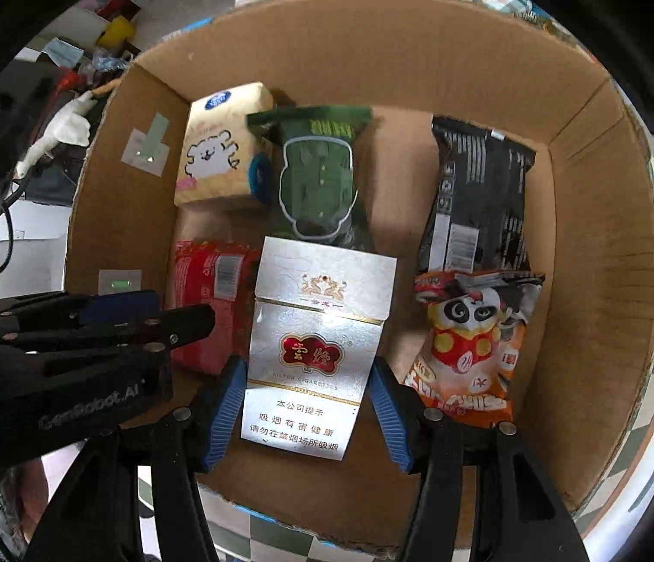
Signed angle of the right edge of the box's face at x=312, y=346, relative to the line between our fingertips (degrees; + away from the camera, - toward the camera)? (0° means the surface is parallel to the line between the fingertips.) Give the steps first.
Normal (right, down, forward): [-0.08, 0.07, -0.99]
Line between the fingertips: [1.00, 0.01, 0.08]
Result: -10
